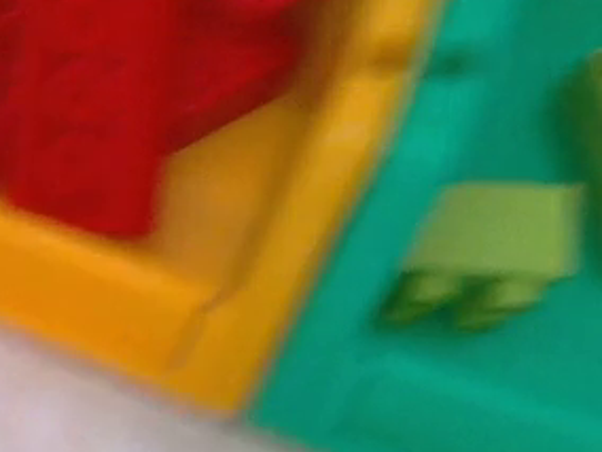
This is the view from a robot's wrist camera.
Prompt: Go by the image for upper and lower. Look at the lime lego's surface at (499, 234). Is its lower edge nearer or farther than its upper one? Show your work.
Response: Normal (right, down, forward): x=0.23, y=-0.34, z=-0.91
Result: nearer

